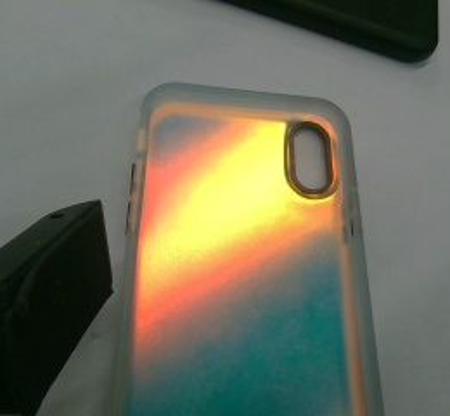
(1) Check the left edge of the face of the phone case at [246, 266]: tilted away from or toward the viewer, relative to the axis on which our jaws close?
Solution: toward
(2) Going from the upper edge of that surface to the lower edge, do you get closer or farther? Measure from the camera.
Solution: closer
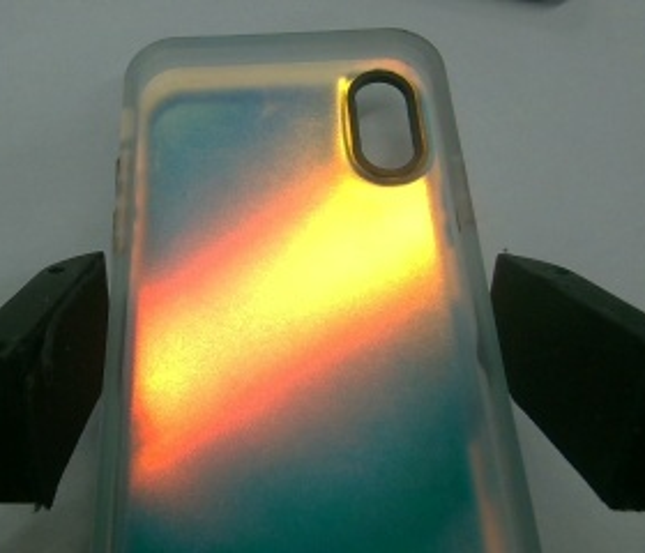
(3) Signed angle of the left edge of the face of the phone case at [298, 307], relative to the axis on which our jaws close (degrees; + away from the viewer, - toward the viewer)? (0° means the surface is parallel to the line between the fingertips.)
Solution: 1
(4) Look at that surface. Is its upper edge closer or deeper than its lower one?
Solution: deeper
